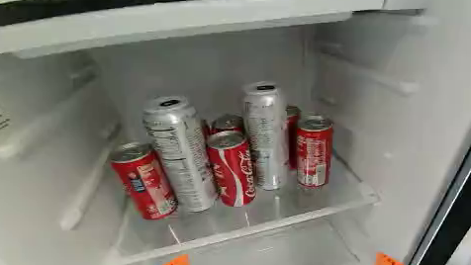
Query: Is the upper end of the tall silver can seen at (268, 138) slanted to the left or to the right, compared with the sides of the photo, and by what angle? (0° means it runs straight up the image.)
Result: to the left by 7 deg
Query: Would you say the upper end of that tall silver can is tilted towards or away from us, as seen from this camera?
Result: towards us
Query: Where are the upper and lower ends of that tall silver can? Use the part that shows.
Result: (261, 82) and (275, 189)
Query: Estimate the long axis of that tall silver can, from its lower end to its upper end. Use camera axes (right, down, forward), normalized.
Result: (-0.18, -0.94, -0.30)
